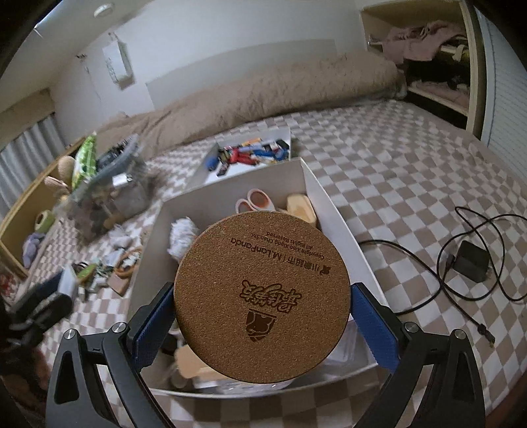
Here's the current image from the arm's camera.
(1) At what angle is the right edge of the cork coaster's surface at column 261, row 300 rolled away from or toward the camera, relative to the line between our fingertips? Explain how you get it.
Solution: Normal (right, down, forward): x=0.05, y=-0.40, z=-0.92
Line between the fingertips: x=1.00, y=0.00, z=-0.01
Result: away by 3 deg
